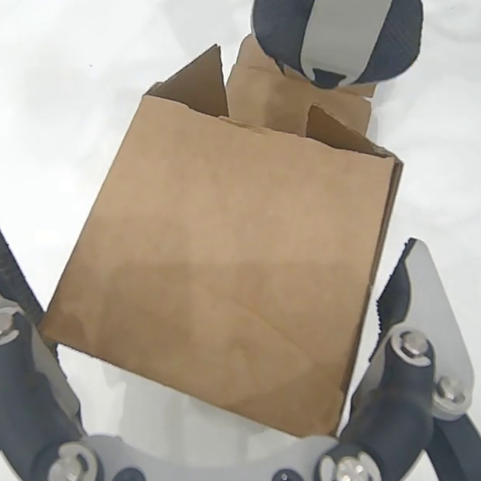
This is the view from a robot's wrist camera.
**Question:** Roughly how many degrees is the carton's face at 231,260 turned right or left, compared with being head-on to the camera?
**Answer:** 2 deg left

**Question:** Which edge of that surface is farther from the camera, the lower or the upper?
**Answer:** upper

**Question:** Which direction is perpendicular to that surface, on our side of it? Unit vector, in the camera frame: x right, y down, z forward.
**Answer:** x=-0.01, y=-0.33, z=-0.95

